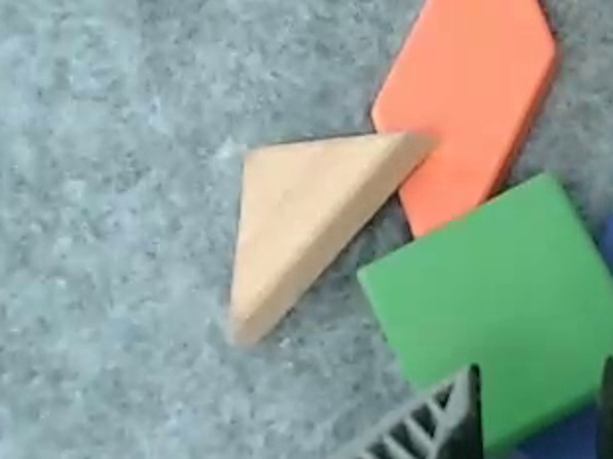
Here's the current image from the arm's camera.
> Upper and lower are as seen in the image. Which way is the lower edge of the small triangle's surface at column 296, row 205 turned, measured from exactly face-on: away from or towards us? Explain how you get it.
Normal (right, down, forward): x=-0.56, y=-0.31, z=-0.77
Result: towards us
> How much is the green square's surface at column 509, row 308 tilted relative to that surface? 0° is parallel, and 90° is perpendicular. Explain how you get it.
Normal (right, down, forward): x=-0.36, y=-0.26, z=-0.90
Other normal: x=-0.56, y=-0.31, z=-0.77
Result: 14 deg
